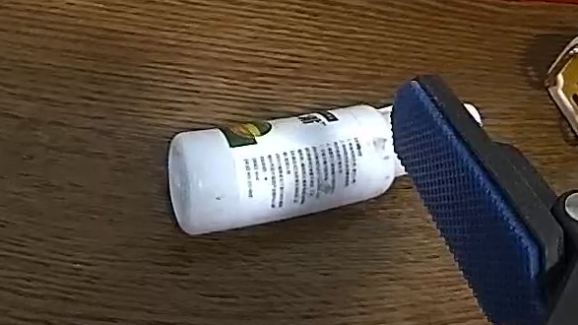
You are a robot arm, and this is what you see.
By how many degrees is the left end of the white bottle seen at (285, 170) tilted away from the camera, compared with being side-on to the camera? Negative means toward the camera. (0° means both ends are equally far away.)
-23
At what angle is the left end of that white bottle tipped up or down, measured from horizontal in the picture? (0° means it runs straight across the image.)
12° down
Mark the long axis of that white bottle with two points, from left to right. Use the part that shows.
(170, 191) and (399, 142)
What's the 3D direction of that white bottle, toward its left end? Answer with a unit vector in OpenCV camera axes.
[-0.91, 0.18, -0.38]
